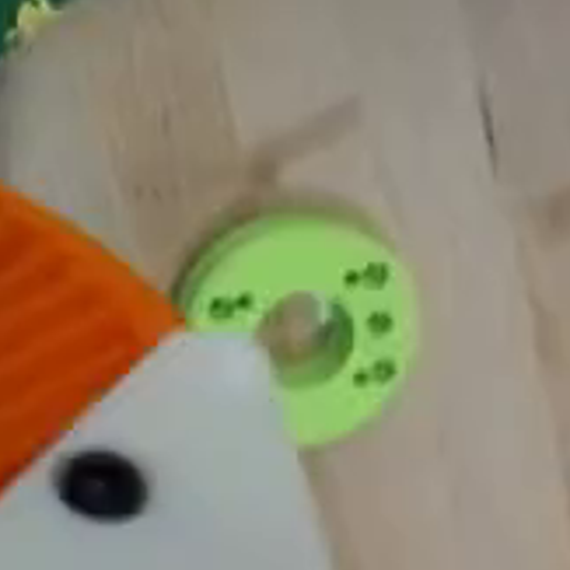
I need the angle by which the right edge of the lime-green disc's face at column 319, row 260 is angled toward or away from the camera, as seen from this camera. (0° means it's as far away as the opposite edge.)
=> 24° away from the camera
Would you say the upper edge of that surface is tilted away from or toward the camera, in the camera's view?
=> Toward the camera
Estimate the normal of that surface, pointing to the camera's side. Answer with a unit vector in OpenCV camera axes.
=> [0.36, 0.35, -0.86]
